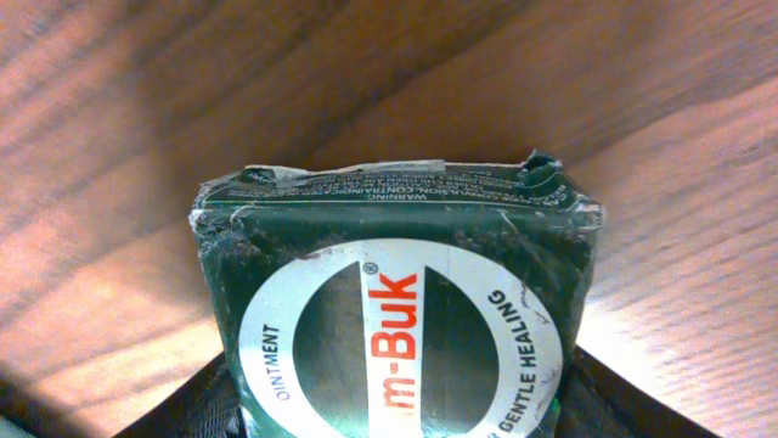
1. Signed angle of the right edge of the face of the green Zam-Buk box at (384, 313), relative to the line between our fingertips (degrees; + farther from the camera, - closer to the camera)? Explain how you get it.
Normal (right, down, forward): (-0.05, 0.38, -0.92)
Line between the fingertips: (1.00, 0.01, 0.00)
Result: -3
